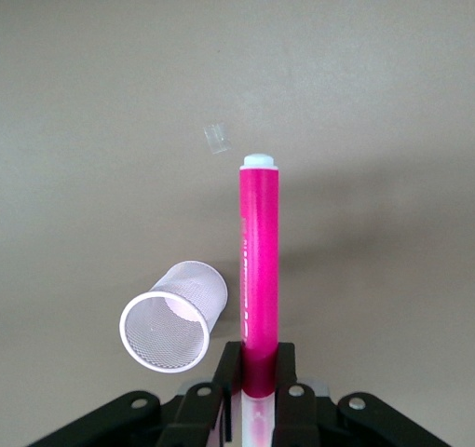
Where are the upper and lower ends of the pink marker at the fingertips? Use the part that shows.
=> 260,154 and 258,397
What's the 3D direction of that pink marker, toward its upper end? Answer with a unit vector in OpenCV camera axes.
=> [0.00, -0.99, -0.17]
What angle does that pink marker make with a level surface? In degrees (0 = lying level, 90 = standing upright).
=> 8°
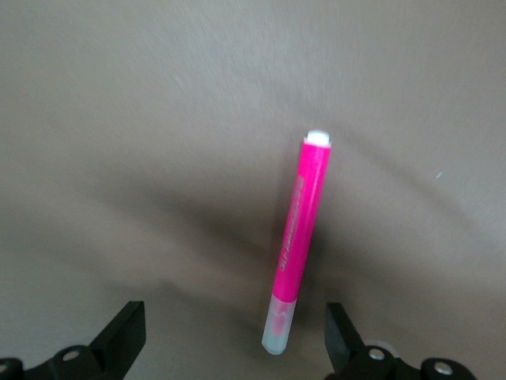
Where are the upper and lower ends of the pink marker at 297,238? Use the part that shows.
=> 320,131 and 271,353
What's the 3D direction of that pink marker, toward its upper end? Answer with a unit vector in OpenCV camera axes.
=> [0.17, -0.96, -0.23]
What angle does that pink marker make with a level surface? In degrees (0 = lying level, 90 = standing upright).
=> 1°
